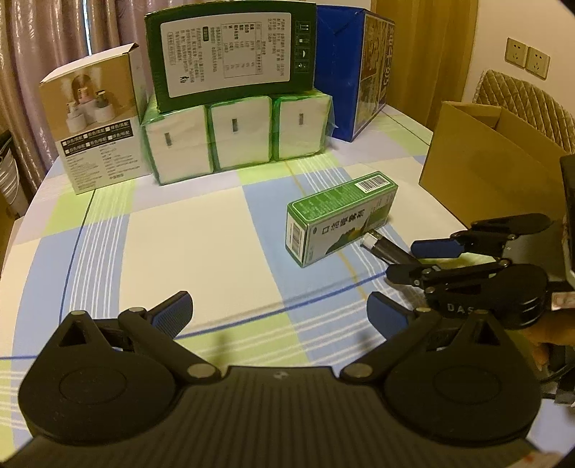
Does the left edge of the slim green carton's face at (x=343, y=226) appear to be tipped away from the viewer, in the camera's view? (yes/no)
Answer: no
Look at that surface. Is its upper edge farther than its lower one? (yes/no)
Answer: no
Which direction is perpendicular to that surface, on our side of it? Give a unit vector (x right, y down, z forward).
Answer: [0.53, 0.60, -0.59]
